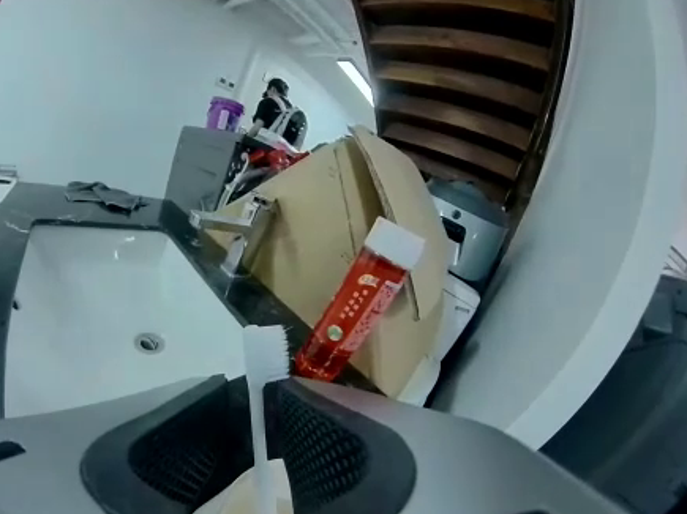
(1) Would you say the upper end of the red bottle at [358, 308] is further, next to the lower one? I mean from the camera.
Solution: no
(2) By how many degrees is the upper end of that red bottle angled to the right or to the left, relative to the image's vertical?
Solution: 33° to the right
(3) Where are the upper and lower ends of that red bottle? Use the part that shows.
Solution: [404, 229] and [305, 381]
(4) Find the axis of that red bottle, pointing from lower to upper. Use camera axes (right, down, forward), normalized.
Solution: (0.46, -0.86, -0.21)
